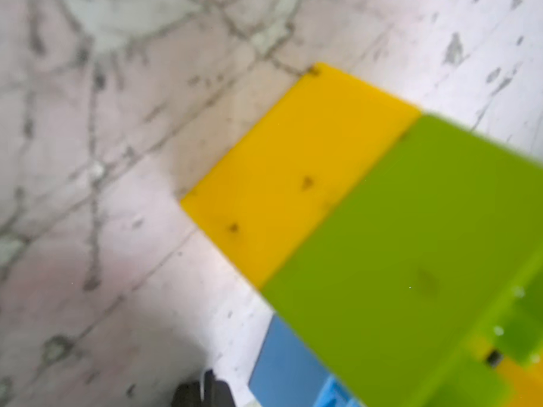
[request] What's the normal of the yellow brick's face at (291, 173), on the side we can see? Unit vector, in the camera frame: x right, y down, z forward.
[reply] [-0.28, -0.49, -0.83]
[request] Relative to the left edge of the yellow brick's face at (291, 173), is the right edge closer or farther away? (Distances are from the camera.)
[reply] closer
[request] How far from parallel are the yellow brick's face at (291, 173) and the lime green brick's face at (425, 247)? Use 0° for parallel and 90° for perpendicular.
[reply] 2°
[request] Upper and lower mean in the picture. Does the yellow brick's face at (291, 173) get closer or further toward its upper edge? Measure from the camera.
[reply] further
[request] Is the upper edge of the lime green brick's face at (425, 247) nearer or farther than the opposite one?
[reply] farther
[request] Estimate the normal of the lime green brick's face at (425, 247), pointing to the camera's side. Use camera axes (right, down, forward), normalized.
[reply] [-0.25, -0.48, -0.84]
